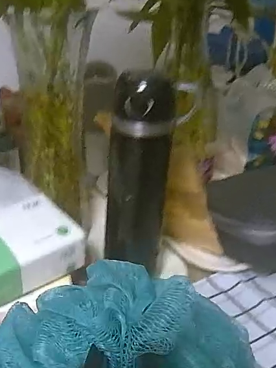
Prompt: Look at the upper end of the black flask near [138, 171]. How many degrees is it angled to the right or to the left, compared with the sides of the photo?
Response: Right by 4°.

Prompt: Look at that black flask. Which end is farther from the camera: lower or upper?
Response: Lower.

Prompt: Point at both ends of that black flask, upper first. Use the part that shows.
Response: [144, 70] and [132, 272]

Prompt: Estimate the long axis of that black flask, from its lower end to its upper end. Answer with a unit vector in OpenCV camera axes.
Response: (0.06, -0.90, -0.44)

